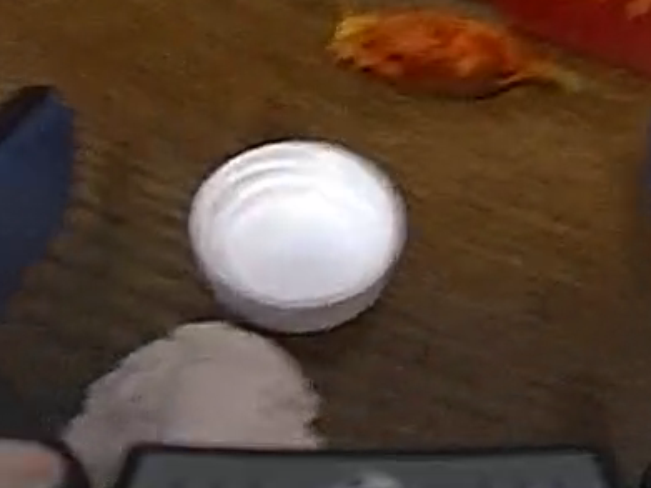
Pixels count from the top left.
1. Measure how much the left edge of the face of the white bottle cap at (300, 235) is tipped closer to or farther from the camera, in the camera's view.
farther from the camera by 3 deg
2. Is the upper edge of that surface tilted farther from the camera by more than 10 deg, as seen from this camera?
yes
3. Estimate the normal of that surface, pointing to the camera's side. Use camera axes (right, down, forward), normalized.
(-0.02, -0.49, -0.87)
